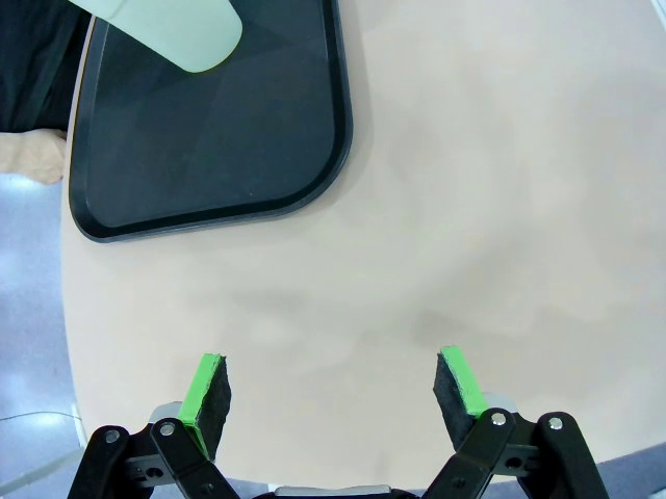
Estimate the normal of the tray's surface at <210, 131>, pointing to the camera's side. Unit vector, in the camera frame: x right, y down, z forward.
[-0.21, -0.05, -0.98]
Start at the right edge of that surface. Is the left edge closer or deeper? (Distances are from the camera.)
Deeper
